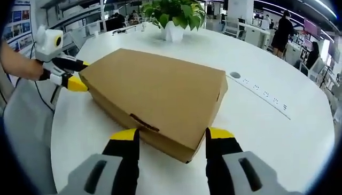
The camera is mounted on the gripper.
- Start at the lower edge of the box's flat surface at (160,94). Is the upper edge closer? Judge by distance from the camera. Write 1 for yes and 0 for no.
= 0
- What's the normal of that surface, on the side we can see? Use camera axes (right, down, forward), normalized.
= [-0.02, -0.70, -0.71]
